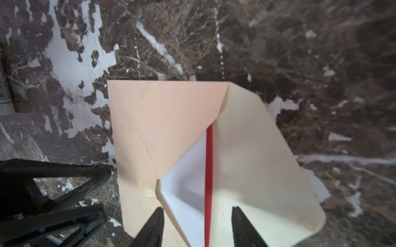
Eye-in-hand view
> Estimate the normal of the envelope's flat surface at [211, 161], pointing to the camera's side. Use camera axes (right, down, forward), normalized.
(-0.33, 0.21, -0.92)
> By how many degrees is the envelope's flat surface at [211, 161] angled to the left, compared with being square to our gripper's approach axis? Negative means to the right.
21
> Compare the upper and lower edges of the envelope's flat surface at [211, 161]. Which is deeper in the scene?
lower
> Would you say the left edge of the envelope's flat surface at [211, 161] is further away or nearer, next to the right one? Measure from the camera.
further away
